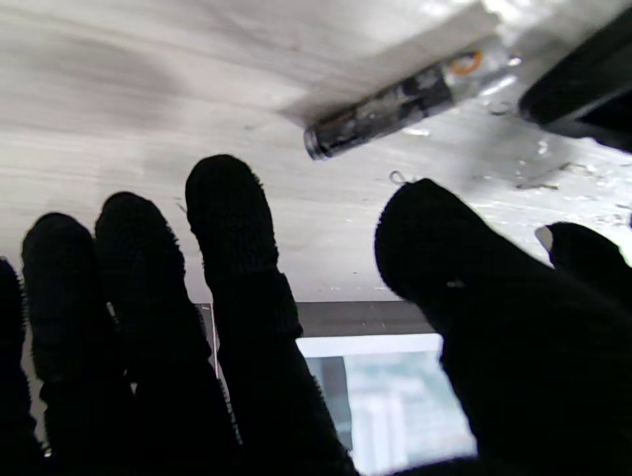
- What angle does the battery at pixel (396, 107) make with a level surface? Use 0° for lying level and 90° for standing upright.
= 2°
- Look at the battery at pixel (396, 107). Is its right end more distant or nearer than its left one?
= nearer
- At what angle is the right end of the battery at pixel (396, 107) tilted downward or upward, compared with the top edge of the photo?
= 25° up
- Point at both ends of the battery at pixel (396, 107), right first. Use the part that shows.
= (512, 53) and (306, 149)
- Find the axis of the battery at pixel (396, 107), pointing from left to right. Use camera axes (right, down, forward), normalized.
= x=0.85, y=-0.24, z=-0.47
